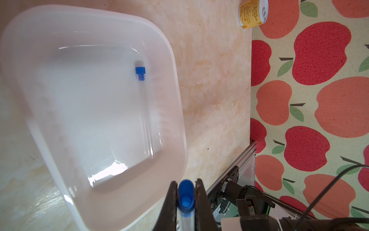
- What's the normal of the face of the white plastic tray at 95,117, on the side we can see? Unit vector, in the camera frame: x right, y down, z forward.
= x=0.67, y=0.14, z=-0.73
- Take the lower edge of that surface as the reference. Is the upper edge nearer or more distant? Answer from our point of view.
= nearer
